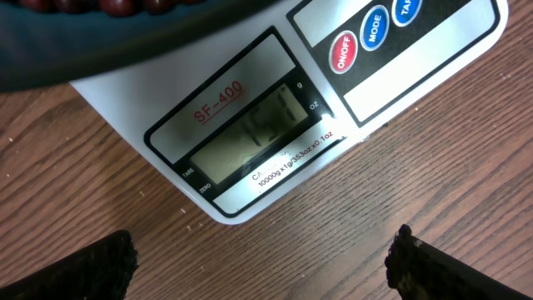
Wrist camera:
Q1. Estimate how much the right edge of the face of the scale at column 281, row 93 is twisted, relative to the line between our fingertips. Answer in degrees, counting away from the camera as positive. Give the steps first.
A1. Normal (right, down, forward): x=0.10, y=0.39, z=-0.92
Line between the fingertips: x=1.00, y=0.01, z=0.00
Result: 6

